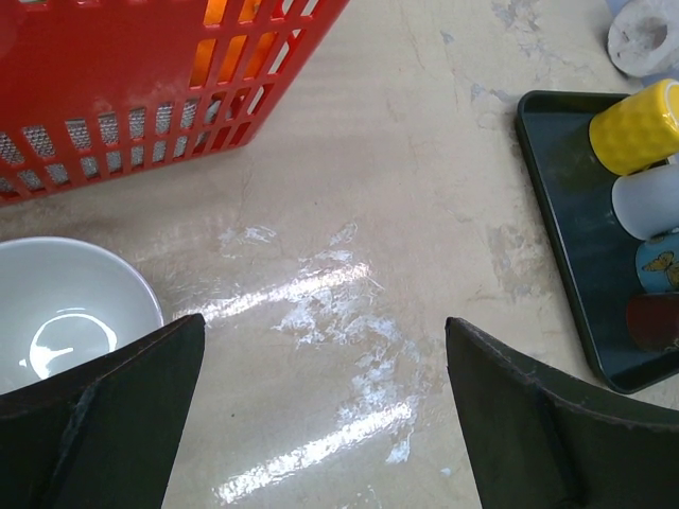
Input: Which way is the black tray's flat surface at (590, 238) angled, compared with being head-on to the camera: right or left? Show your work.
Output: Normal (right, down, forward): (0.35, -0.24, -0.90)
Result: right
